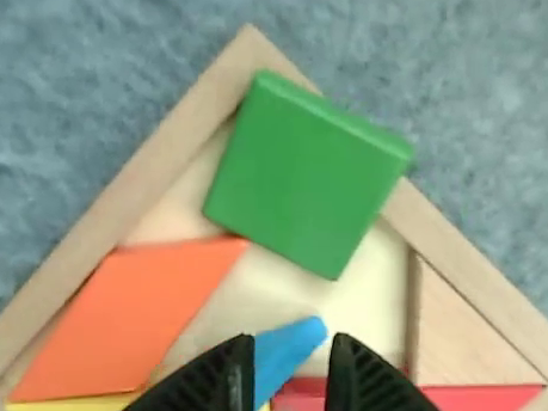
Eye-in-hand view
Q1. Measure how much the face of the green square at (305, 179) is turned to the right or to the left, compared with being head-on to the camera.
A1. left by 7 degrees

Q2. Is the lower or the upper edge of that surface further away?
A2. lower

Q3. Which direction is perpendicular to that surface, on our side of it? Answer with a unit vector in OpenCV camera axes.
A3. x=-0.17, y=0.42, z=-0.89

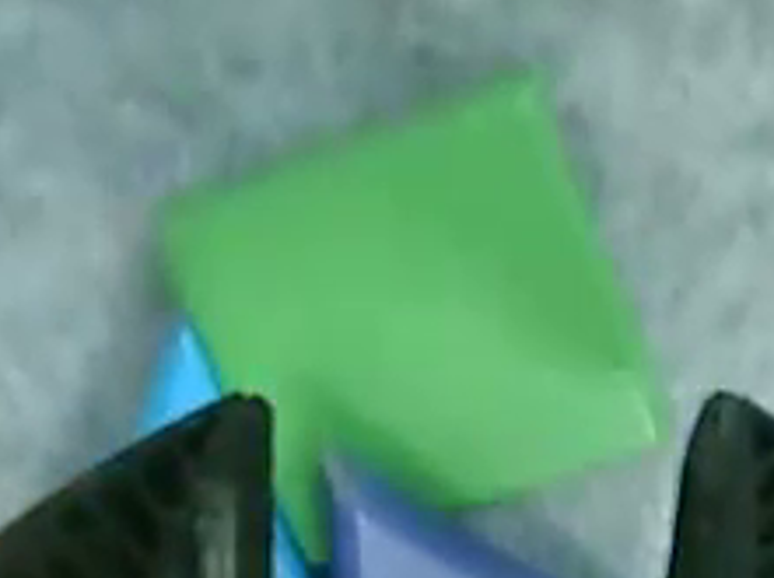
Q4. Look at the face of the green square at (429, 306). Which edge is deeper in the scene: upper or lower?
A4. lower

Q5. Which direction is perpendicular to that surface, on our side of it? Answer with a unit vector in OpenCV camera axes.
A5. x=-0.02, y=0.34, z=-0.94

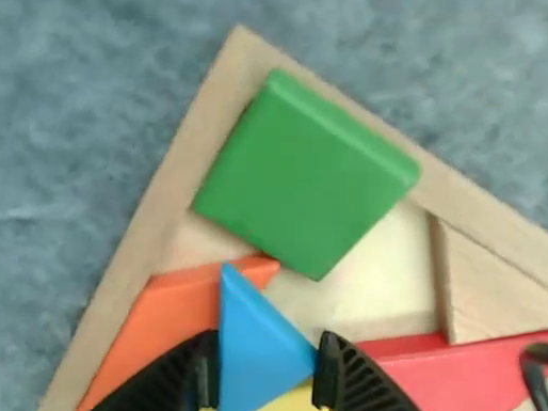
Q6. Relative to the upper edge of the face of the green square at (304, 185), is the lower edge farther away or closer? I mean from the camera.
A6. farther away

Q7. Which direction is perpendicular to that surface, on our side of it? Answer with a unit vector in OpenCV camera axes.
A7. x=-0.11, y=0.55, z=-0.83

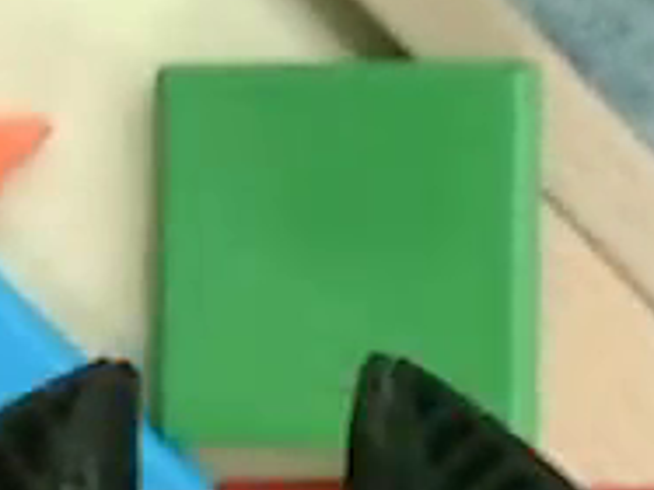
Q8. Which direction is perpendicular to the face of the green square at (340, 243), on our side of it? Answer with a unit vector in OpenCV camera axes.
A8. x=-0.11, y=0.10, z=-0.99

